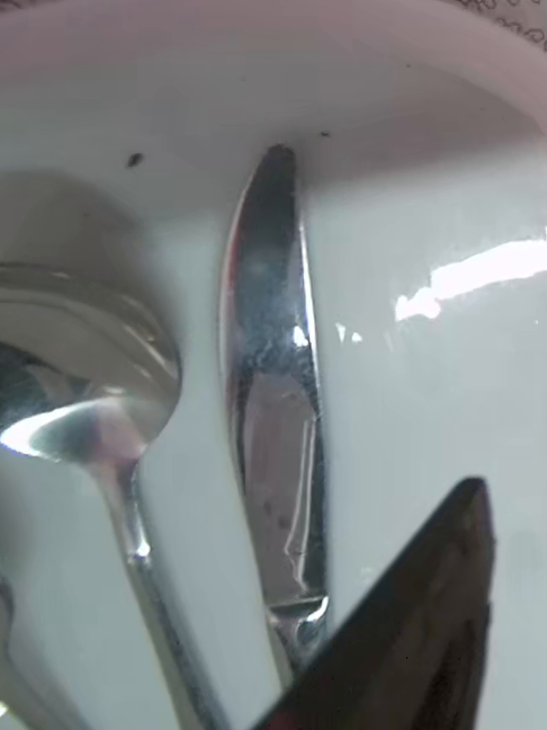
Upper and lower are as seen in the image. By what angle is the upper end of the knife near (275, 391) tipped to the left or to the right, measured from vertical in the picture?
Left by 5°.
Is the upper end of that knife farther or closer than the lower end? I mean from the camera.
Closer.
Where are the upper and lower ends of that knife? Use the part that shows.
(256, 147) and (298, 669)
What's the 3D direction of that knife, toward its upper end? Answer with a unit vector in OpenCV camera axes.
(-0.13, -0.86, -0.49)
